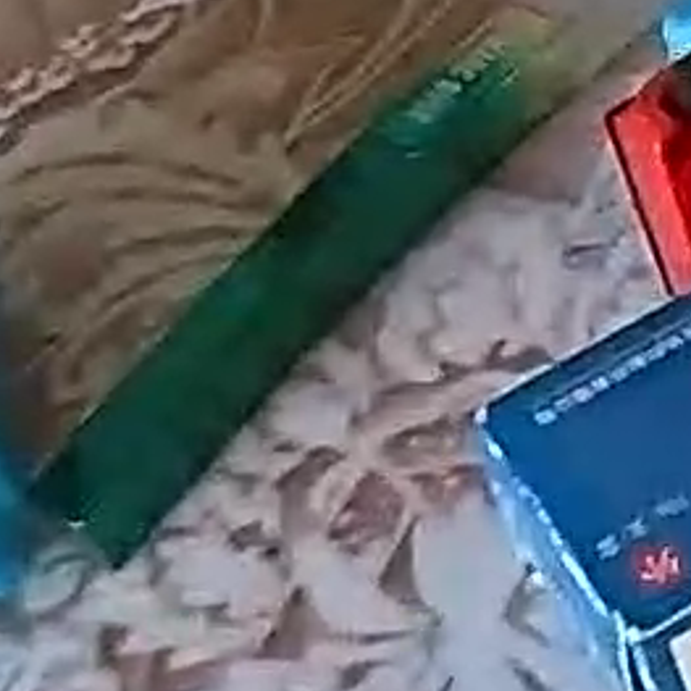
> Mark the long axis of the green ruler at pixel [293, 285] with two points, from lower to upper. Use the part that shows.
[79, 533] and [529, 56]
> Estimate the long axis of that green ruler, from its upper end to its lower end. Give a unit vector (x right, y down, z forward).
(-0.64, 0.70, -0.31)
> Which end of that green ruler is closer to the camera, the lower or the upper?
Lower
